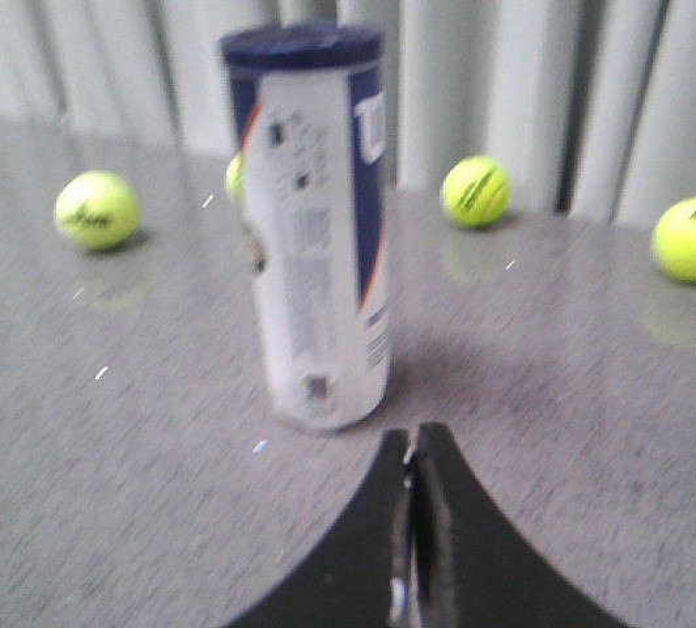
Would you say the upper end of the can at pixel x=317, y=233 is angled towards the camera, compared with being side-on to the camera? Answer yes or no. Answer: Yes.
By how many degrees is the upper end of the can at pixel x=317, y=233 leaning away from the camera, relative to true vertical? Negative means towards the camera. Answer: -4
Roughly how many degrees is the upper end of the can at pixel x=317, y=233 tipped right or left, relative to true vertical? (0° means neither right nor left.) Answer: 0°.
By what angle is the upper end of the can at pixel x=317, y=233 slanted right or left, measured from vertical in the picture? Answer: Left by 5°.
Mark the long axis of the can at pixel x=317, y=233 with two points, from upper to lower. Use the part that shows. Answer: x=299, y=22 and x=333, y=428
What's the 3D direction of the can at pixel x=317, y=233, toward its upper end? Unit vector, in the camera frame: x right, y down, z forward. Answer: [-0.05, -0.82, -0.57]
